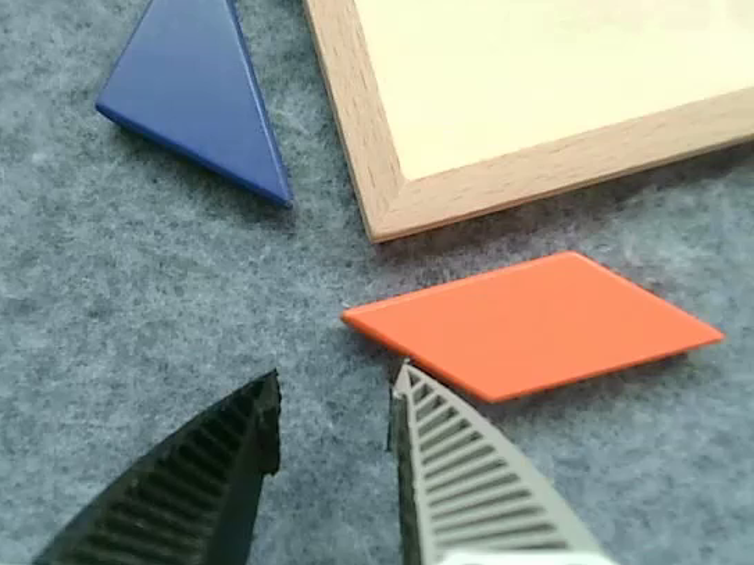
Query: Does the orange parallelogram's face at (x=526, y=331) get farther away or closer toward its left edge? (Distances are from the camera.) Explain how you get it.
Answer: Normal (right, down, forward): (0.08, -0.14, -0.99)
Result: closer
